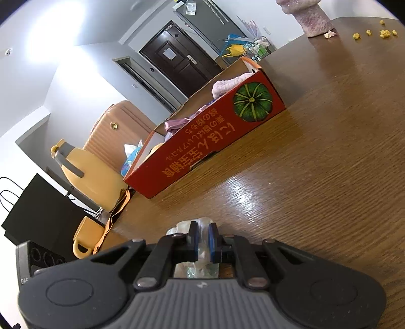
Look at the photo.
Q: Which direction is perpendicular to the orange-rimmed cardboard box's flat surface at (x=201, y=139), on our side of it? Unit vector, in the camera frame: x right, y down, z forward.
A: (-0.04, 0.63, -0.77)
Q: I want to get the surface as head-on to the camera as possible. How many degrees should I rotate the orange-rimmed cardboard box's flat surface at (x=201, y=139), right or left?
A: Turn it 3° right
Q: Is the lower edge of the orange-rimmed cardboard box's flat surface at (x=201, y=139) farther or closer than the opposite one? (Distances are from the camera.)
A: Farther
